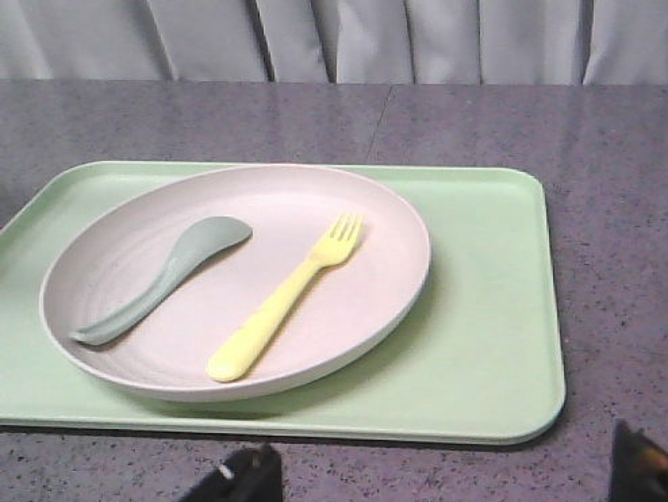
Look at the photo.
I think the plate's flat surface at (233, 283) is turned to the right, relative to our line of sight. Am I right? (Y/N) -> N
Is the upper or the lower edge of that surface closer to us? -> Lower.
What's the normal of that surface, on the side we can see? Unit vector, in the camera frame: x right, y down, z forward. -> (-0.10, -0.81, -0.58)
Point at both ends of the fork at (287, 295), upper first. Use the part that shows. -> (358, 215) and (214, 379)
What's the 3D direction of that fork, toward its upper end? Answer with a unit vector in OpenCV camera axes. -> (0.47, -0.55, 0.69)
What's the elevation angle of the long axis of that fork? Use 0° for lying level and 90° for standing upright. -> 0 degrees.
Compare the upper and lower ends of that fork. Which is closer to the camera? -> Lower.
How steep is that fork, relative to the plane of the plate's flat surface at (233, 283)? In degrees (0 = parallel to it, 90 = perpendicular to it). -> 0 degrees.
